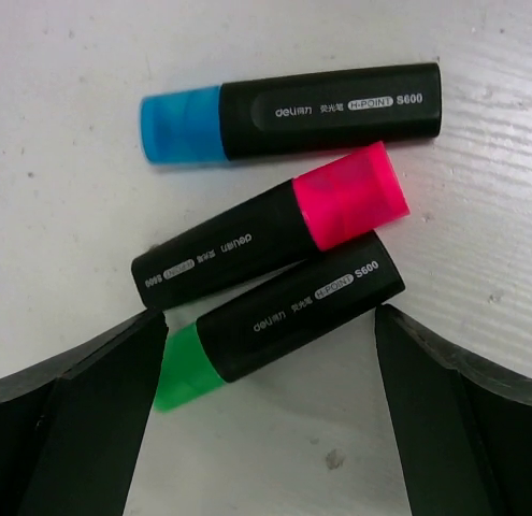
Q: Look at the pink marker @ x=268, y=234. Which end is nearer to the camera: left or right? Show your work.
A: Ends: right x=397, y=178; left x=138, y=290
Axis, left to right (right, down, forward): x=0.87, y=-0.36, z=-0.33
Result: Right
